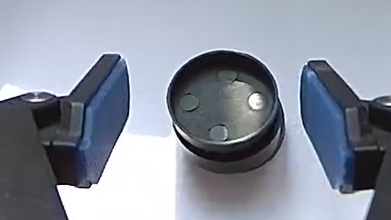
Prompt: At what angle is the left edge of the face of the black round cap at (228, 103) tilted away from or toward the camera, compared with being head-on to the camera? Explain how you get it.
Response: Normal (right, down, forward): x=-0.14, y=-0.46, z=-0.88
Result: Away by 6 deg.

